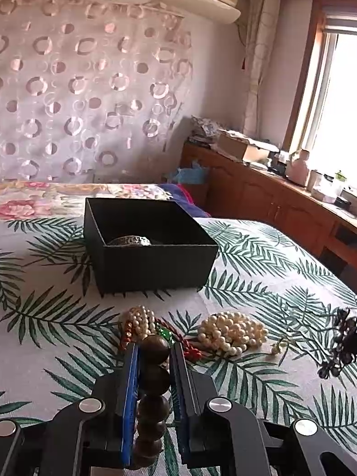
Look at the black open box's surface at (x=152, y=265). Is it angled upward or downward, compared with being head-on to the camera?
downward
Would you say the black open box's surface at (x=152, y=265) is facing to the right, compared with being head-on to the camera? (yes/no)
yes
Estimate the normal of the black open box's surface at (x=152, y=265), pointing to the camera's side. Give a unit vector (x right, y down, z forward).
(0.40, 0.49, -0.77)
